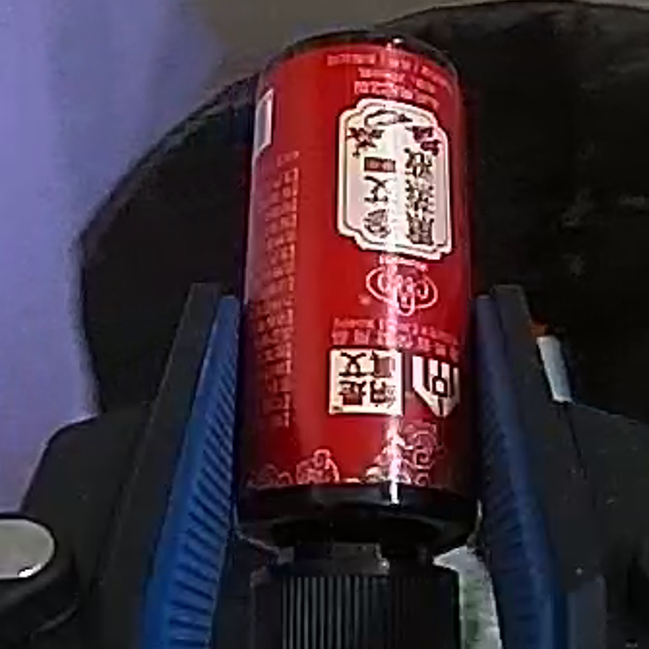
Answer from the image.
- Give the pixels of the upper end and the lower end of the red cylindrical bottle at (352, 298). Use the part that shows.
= (357, 35) and (348, 560)
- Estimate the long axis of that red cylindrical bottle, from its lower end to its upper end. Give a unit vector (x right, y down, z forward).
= (0.03, -0.93, 0.38)
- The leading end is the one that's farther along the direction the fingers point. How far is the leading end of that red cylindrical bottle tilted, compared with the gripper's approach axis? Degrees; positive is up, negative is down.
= 39
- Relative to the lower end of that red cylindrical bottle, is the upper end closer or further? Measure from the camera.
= Further.
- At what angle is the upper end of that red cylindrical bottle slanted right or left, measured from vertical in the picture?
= 1 deg right.
